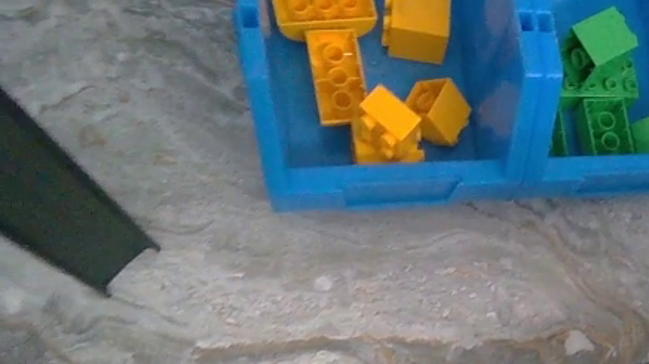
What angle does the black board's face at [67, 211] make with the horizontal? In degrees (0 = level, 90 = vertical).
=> 89°.
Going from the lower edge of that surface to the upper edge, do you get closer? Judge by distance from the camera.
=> Yes.
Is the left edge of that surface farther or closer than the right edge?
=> Closer.
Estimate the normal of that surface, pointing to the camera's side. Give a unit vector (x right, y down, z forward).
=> (0.71, 0.65, -0.27)
